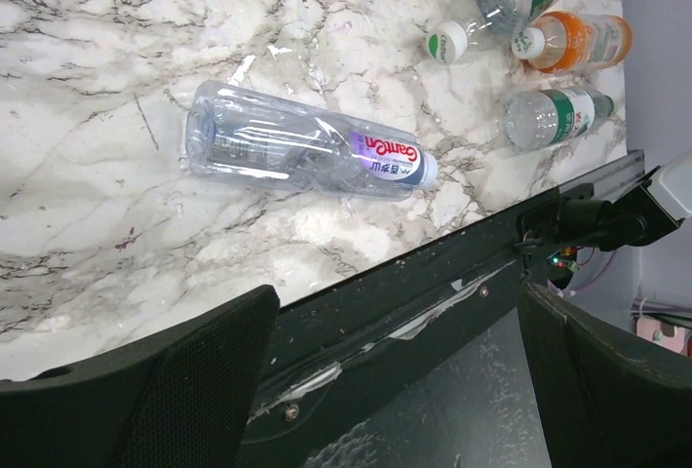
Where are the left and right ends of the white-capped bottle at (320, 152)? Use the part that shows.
(186, 129) and (437, 172)

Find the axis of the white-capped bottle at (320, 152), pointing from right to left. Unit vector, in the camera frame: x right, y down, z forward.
x=-0.87, y=-0.04, z=-0.49

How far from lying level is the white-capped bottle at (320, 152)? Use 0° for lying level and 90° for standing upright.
5 degrees

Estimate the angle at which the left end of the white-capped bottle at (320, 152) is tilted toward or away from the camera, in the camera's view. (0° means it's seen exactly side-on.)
27 degrees toward

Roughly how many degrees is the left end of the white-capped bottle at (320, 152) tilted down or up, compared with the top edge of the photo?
10 degrees up

